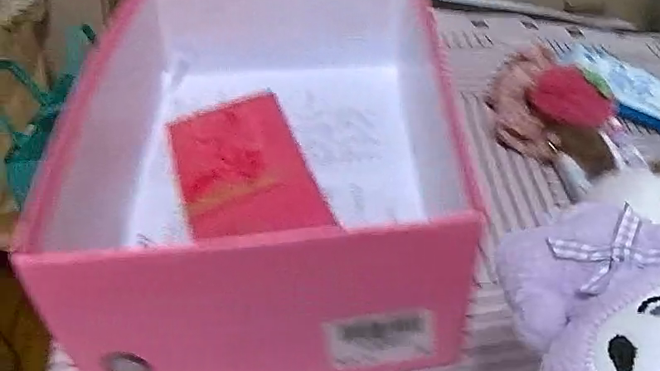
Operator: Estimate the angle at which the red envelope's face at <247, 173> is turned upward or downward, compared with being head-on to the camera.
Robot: Upward by 50 degrees.
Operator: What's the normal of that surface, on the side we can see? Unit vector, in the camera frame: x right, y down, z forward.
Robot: (-0.07, -0.74, -0.67)
